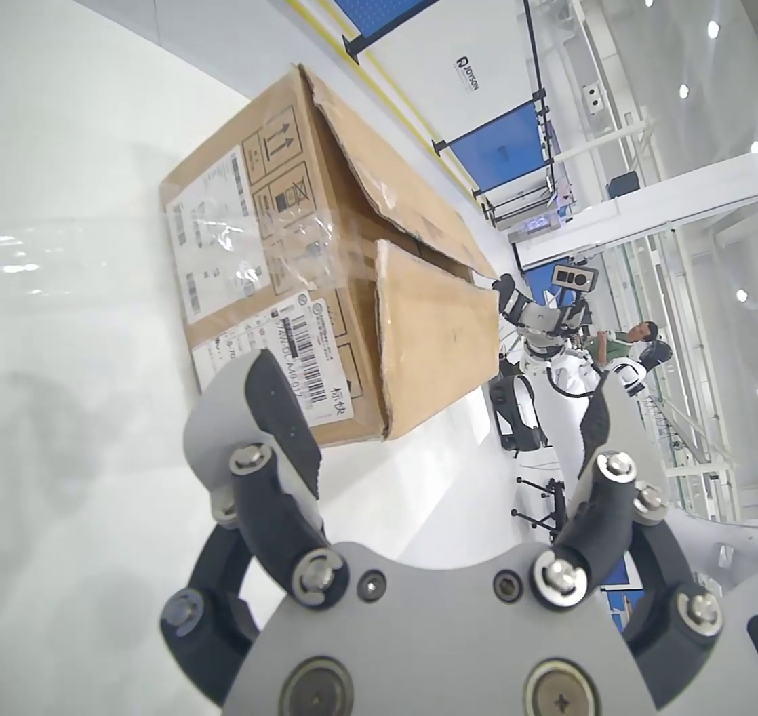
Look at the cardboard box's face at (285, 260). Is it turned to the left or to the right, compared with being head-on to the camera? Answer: left
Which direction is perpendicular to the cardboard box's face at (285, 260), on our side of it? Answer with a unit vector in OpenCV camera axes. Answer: (-0.54, 0.09, -0.84)
